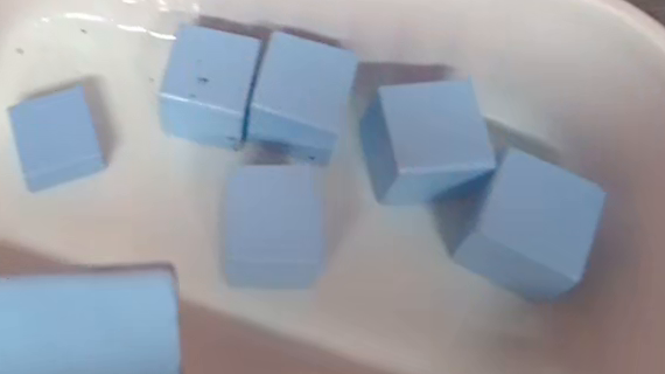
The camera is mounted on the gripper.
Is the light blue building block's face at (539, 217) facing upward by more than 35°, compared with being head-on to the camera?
No.
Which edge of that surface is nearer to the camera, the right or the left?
Left.
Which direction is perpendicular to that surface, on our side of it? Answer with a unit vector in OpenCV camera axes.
[0.14, -0.33, -0.93]
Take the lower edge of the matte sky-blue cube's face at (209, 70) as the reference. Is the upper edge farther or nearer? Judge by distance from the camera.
Farther.
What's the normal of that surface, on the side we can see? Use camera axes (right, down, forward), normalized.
[0.15, -0.34, -0.93]
